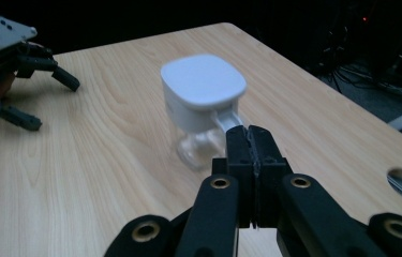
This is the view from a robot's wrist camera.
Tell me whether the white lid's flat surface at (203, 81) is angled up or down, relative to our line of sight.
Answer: Up
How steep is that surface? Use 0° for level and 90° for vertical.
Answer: 1 deg
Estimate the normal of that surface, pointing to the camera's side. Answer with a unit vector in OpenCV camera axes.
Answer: [0.00, -0.69, -0.72]
